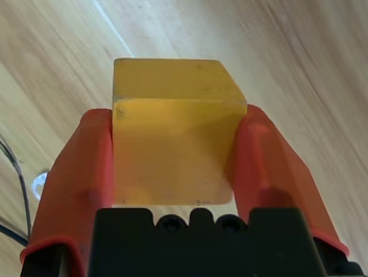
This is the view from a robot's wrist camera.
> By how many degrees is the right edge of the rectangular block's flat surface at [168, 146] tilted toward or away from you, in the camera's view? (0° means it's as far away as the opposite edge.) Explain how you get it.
Normal (right, down, forward): x=0.10, y=0.56, z=-0.82
Result: 5° away
